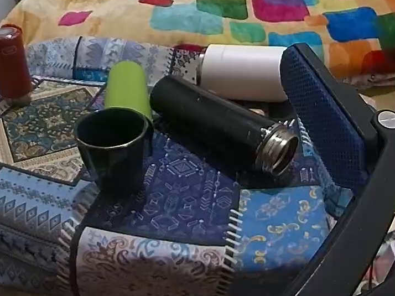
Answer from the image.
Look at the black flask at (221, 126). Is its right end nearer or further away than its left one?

nearer

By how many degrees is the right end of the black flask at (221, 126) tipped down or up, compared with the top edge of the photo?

down by 29 deg

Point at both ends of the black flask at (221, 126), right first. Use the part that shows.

(290, 162) and (154, 86)

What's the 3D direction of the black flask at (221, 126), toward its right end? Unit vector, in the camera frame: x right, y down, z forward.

[0.69, 0.49, -0.53]

